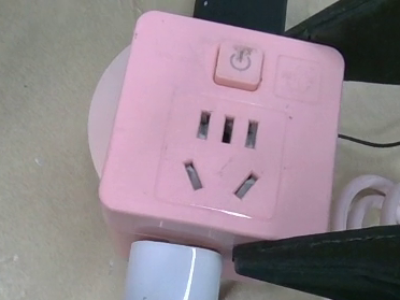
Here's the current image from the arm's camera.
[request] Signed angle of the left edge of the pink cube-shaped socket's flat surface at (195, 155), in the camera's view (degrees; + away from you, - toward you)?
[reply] -5
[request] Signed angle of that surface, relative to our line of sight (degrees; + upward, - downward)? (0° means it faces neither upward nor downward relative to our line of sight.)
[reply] 23
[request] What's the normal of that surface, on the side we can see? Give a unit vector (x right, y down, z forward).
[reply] (0.10, -0.41, -0.91)
